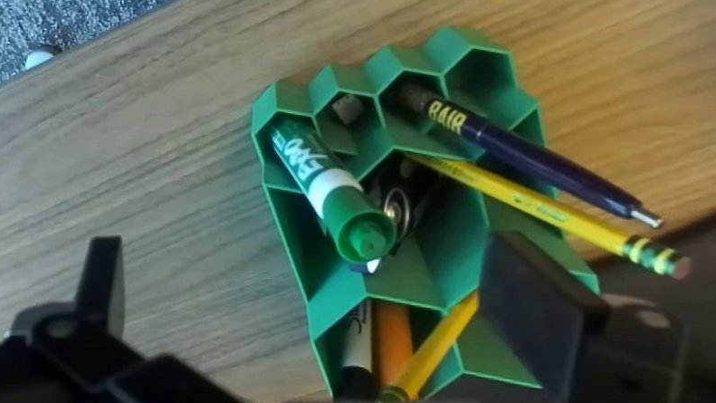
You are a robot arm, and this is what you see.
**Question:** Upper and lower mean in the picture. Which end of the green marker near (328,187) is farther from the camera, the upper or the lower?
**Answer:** Upper.

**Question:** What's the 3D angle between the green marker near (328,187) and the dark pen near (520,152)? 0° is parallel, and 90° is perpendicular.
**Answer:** 15°.

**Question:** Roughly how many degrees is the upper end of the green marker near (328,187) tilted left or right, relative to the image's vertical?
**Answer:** Left by 35°.

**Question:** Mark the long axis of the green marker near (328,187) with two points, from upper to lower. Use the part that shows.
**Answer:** (280,117) and (378,258)

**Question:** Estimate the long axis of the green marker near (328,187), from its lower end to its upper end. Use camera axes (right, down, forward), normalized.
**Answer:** [-0.34, -0.47, 0.81]

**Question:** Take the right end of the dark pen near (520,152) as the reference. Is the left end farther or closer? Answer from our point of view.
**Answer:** Farther.

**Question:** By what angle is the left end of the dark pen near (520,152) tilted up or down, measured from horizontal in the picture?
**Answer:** Up by 27°.

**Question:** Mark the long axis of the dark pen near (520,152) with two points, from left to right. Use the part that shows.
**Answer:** (398,89) and (661,224)

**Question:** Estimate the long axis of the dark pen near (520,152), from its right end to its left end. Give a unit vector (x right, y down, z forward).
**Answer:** [-0.57, -0.46, 0.68]

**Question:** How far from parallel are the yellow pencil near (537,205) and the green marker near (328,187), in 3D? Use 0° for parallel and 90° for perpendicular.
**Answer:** 15°.

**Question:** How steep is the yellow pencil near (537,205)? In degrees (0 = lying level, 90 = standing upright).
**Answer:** 61°.

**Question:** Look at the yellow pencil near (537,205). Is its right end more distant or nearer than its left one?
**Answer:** Nearer.

